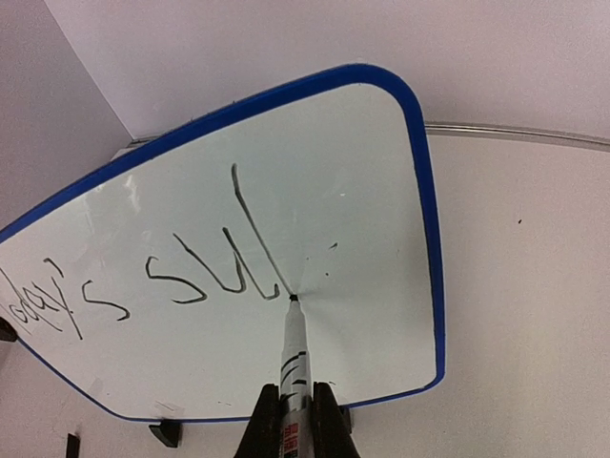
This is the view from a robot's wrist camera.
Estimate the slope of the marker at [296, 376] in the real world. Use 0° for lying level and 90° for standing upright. 33 degrees.
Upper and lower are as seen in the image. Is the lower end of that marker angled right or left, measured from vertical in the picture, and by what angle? 0 degrees.
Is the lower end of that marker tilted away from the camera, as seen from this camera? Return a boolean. False
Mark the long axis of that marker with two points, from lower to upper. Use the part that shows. [296, 457] and [295, 295]
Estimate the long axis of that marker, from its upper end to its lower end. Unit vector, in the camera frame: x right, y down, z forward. (0.03, 0.26, -0.96)
